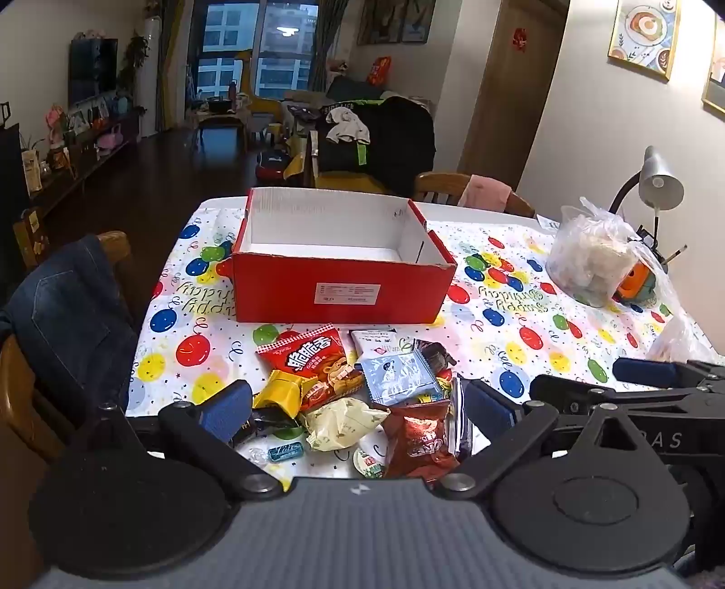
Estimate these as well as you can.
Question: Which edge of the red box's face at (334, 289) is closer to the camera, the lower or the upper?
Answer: Upper

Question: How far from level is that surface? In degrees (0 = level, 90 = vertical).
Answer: 87°

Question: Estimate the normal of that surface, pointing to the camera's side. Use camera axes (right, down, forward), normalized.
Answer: (0.16, 0.67, -0.73)

